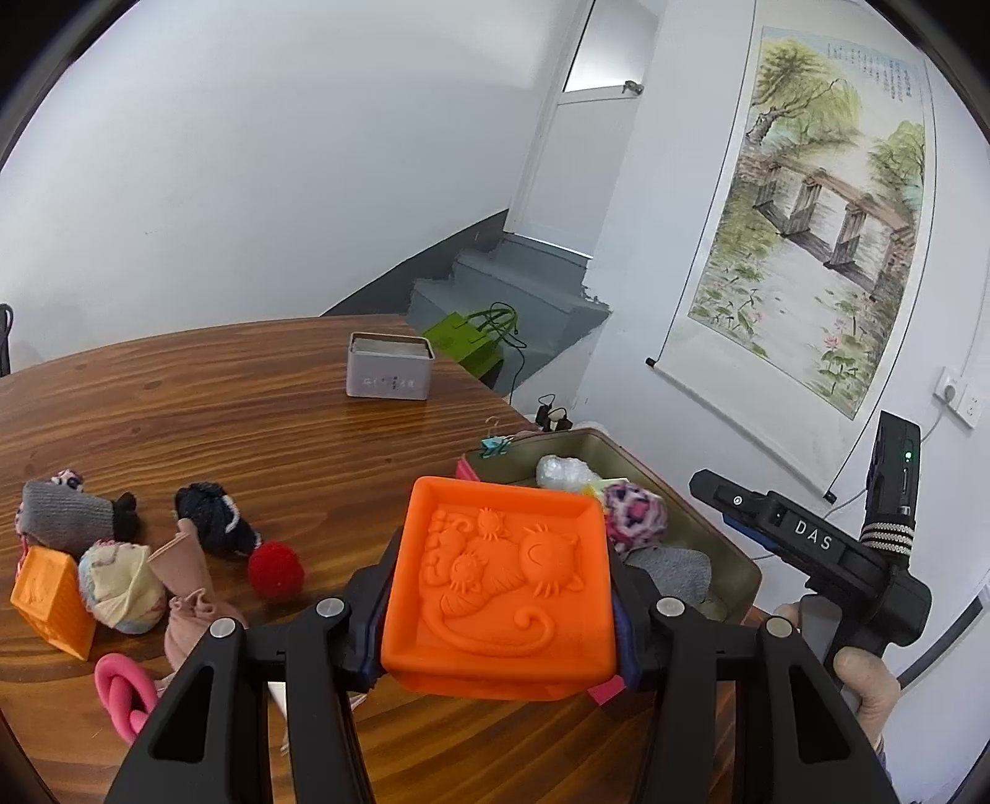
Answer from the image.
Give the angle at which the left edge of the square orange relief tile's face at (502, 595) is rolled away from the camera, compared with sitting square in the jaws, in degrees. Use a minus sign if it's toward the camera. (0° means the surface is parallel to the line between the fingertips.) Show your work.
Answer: Normal (right, down, forward): (0.08, -0.78, -0.63)
Line between the fingertips: (1.00, 0.01, 0.00)
Result: -4
